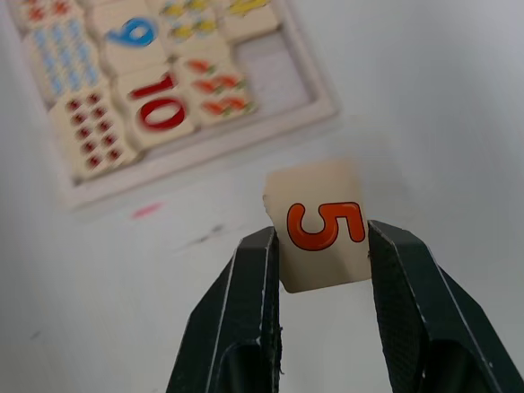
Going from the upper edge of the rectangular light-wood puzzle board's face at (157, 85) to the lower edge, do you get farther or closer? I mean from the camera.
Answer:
Closer.
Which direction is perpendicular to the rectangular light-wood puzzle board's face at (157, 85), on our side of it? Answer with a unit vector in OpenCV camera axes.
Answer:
[0.06, -0.17, -0.98]
